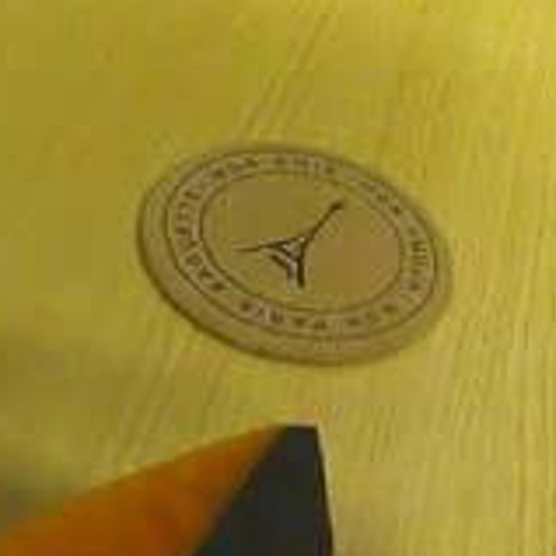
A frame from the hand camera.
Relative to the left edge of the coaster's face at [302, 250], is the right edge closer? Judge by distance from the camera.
Nope.

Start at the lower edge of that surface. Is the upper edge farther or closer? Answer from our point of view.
Farther.

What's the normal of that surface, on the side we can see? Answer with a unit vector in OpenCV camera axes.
(0.18, -0.62, -0.76)

